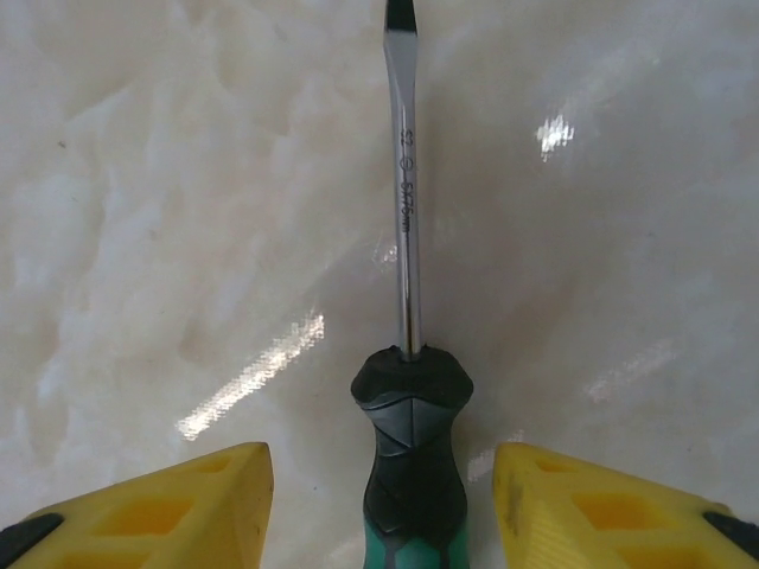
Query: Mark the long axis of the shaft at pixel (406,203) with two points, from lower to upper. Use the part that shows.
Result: (411,359) and (401,28)
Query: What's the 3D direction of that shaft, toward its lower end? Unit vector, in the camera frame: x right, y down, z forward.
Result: x=0.04, y=0.99, z=0.13
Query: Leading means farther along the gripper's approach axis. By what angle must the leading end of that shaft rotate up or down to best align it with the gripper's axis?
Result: Turn it down by 72°.
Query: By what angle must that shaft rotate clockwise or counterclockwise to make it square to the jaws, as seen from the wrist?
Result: Turn it clockwise by 2°.
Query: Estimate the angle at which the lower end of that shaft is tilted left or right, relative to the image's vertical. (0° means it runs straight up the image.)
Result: Right by 2°.
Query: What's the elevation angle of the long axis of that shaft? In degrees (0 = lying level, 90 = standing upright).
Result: 4°.
